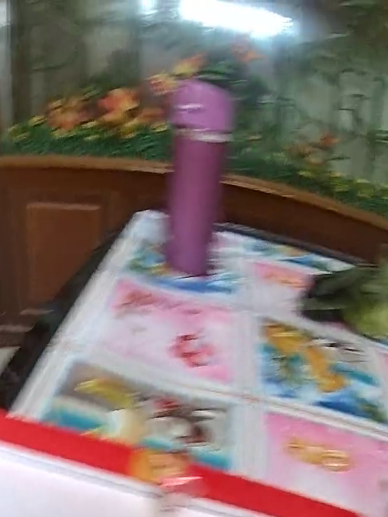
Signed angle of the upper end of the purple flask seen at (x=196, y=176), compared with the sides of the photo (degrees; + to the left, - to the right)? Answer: -6
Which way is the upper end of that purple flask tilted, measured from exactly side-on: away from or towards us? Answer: towards
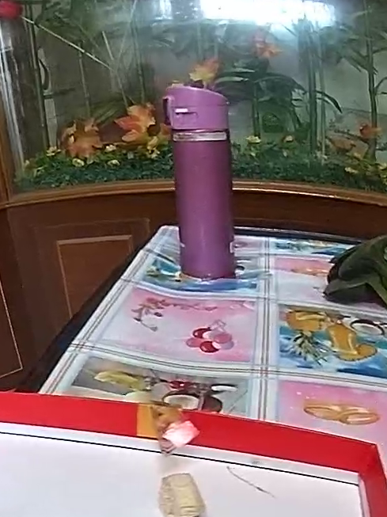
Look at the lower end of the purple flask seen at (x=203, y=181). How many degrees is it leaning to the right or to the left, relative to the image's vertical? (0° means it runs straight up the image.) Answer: right by 5 degrees
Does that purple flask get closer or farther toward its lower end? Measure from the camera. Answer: farther
